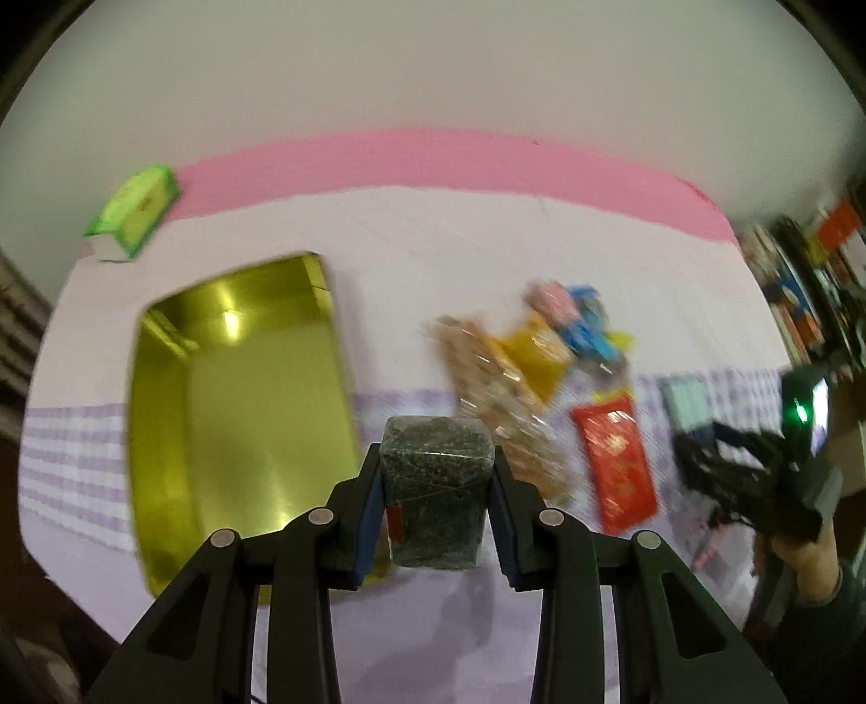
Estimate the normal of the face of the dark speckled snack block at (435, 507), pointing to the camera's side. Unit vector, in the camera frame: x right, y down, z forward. (-0.05, 0.20, -0.98)
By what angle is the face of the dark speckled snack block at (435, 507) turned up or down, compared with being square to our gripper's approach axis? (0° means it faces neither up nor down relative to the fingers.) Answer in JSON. {"direction": "up", "degrees": 1}
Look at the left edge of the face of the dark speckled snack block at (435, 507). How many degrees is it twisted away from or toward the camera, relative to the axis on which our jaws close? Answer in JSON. {"direction": "away", "degrees": 3}
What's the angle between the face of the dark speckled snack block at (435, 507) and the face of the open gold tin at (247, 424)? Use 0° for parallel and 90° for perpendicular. 41 degrees.
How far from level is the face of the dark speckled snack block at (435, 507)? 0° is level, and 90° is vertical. 41 degrees.
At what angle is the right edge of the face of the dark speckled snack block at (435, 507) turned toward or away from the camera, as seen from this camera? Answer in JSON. {"direction": "toward", "degrees": 3}
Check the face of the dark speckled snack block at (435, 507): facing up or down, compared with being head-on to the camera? Down.
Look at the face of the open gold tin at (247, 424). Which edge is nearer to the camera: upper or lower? Lower.
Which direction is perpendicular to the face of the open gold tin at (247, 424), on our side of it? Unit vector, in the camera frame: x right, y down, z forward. (0.12, -0.47, -0.88)
